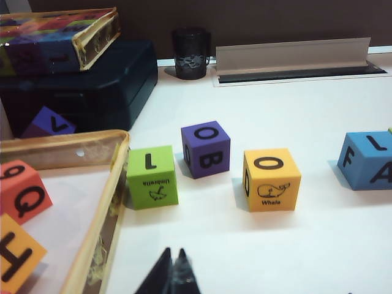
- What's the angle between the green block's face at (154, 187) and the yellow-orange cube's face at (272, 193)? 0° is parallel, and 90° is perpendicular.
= 10 degrees
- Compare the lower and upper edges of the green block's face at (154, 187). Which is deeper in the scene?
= lower
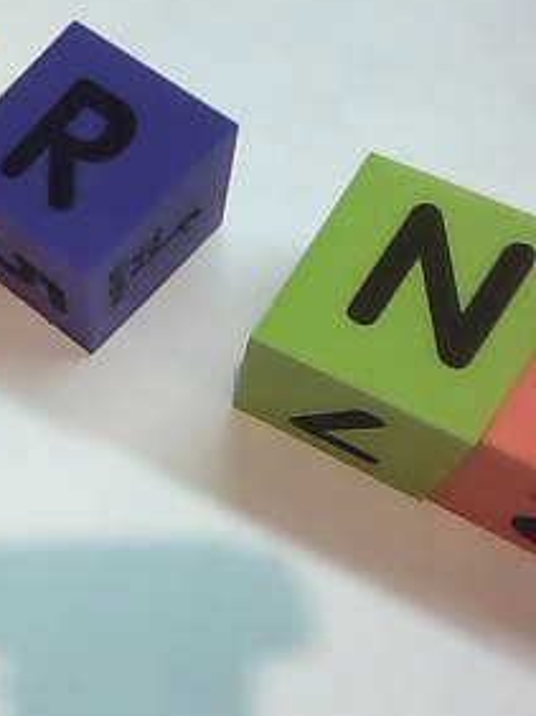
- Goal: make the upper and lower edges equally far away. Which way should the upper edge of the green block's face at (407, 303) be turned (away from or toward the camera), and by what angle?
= turn it 22 degrees toward the camera
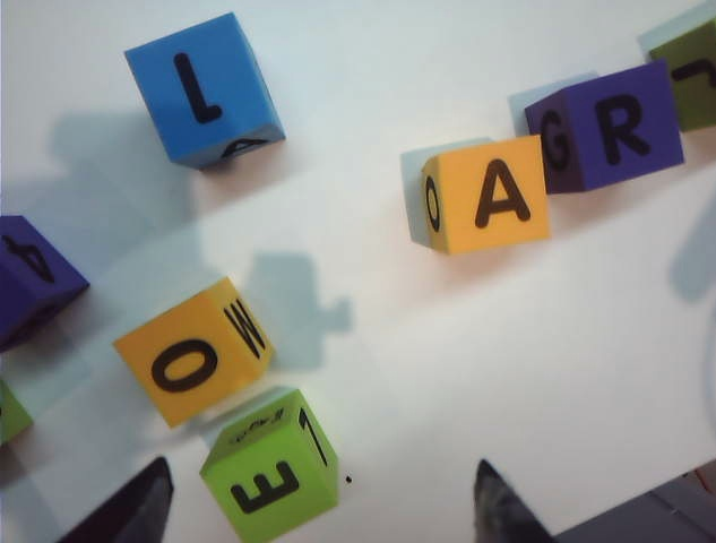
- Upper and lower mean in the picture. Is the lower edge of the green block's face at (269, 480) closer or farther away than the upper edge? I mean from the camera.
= farther away
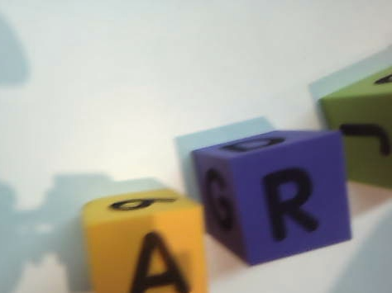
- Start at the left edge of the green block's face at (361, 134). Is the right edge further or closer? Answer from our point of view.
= closer
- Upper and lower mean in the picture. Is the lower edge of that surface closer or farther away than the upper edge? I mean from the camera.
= farther away
